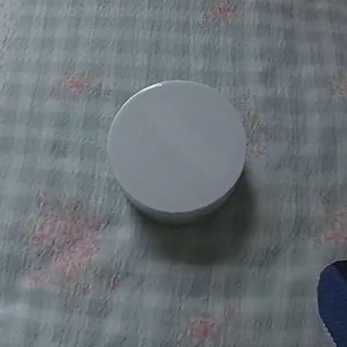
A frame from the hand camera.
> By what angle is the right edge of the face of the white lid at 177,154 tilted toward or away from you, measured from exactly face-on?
toward by 1°
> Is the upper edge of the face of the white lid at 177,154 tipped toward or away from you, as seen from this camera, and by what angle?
away by 17°
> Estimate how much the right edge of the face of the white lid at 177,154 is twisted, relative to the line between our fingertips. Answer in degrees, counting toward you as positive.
7
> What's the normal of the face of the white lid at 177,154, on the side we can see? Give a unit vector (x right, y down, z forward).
(-0.03, -0.25, -0.97)
